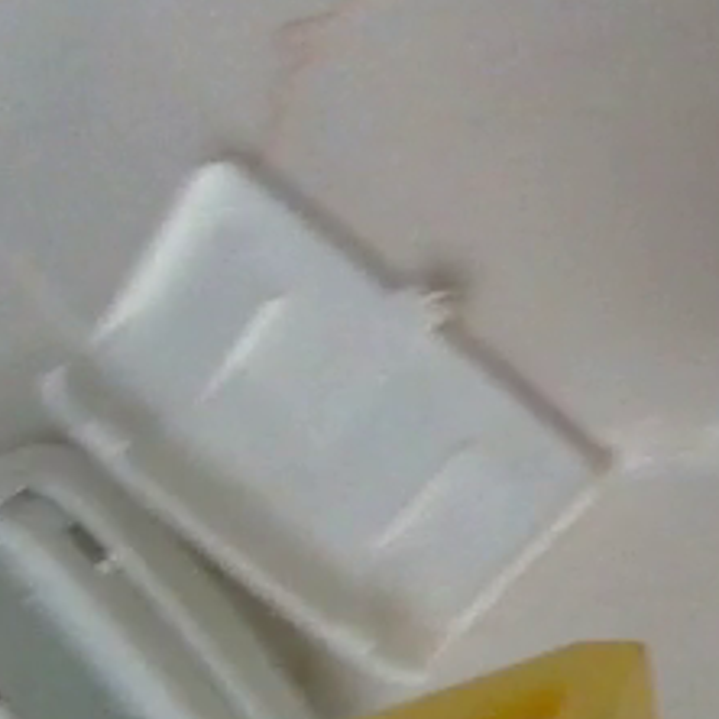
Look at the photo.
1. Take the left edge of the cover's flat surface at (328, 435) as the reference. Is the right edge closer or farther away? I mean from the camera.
closer
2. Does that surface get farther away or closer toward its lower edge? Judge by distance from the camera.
farther away
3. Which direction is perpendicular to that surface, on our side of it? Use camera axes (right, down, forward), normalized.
(-0.51, 0.47, -0.73)
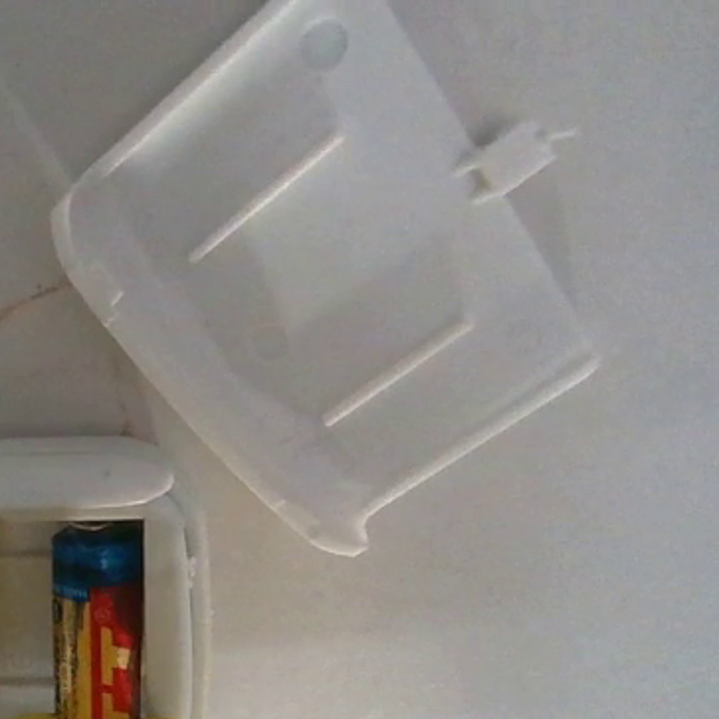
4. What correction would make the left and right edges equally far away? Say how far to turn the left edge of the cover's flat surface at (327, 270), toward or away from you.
turn it away from me by 13°
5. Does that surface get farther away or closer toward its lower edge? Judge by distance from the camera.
farther away
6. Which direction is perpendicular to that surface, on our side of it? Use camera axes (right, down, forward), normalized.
(0.25, 0.37, -0.89)
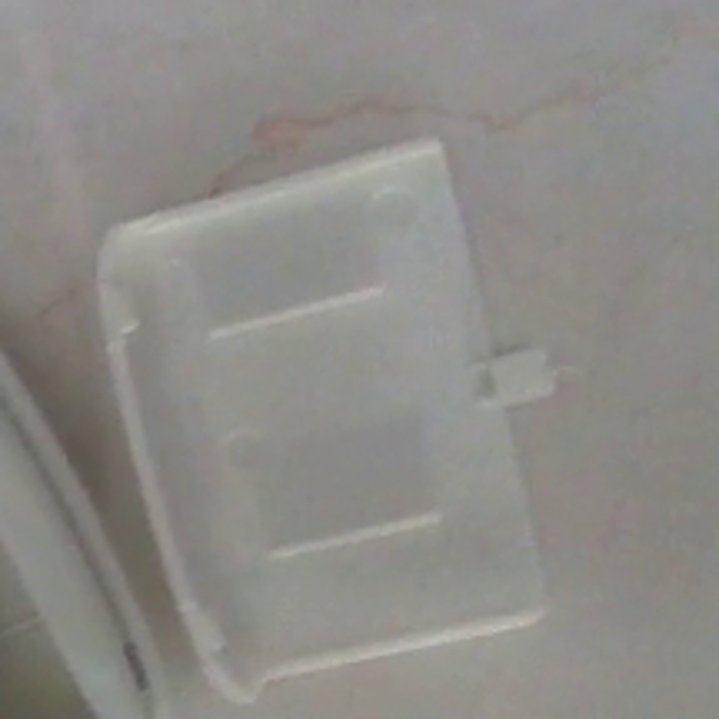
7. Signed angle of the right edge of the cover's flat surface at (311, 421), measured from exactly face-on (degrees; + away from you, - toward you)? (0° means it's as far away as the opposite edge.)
2
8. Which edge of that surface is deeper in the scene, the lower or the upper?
lower
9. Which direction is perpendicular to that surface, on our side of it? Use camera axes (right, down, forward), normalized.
(0.07, 0.12, -0.99)
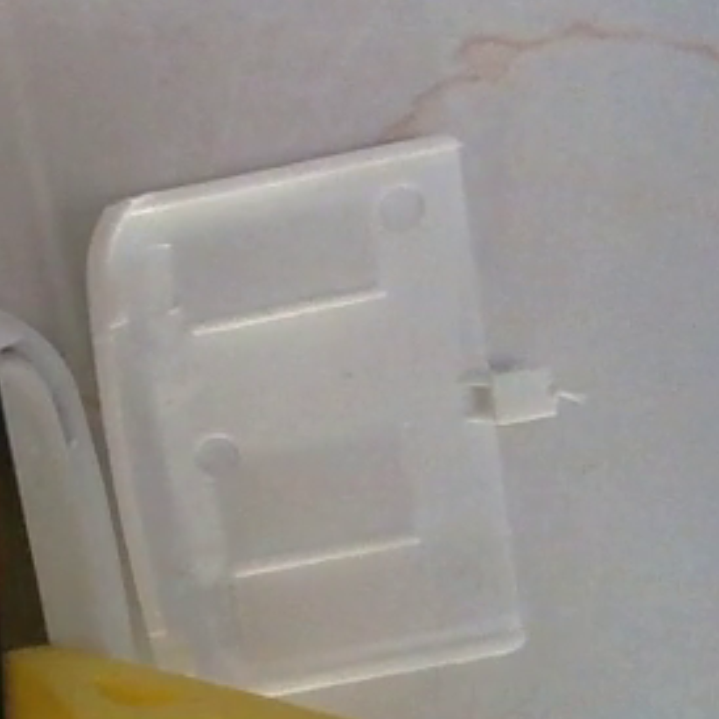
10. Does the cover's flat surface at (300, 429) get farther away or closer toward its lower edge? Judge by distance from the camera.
farther away
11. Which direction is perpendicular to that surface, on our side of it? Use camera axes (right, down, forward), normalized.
(0.34, 0.20, -0.92)
